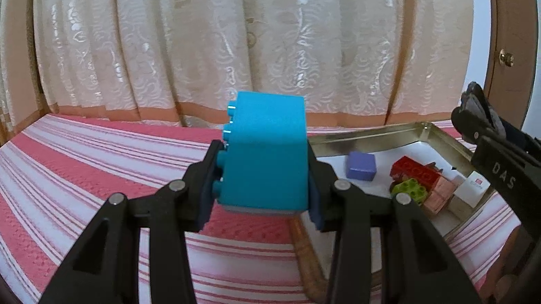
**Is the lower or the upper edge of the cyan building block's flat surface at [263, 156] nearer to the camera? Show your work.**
Normal (right, down, forward): (0.10, -0.39, -0.91)
Result: Lower

